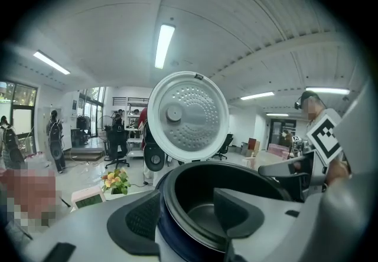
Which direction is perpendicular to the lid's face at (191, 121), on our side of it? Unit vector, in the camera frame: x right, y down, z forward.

x=0.47, y=0.00, z=-0.88

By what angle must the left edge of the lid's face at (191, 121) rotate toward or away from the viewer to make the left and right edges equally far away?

Turn it 29 degrees away from the viewer

